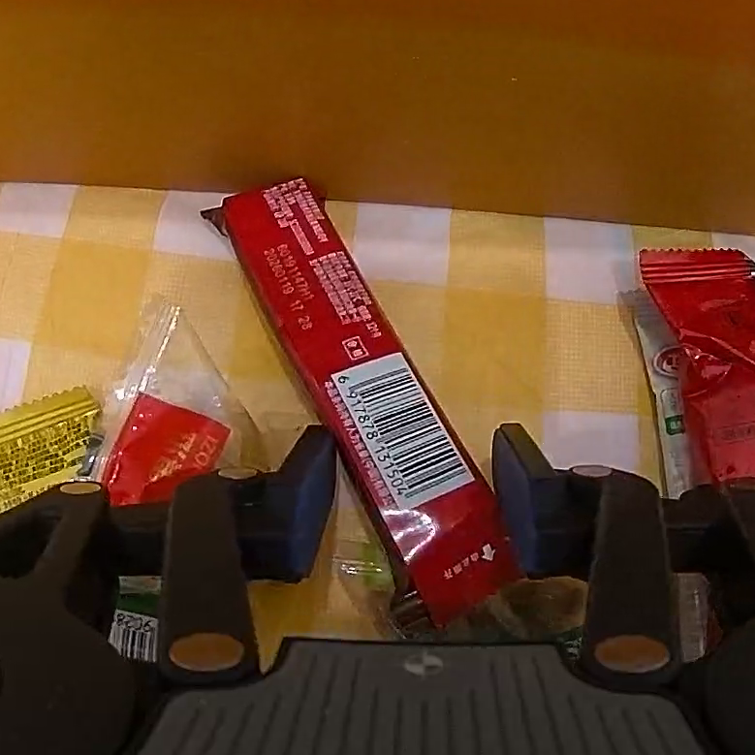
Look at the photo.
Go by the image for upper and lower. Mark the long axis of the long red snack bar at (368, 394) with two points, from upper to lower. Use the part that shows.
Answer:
(254, 183) and (489, 600)
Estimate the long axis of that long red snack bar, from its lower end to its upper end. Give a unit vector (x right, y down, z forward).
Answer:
[-0.47, -0.83, 0.31]
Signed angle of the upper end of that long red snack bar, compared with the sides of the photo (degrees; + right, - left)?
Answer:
-29
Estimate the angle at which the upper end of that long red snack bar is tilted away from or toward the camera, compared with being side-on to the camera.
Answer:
19 degrees away
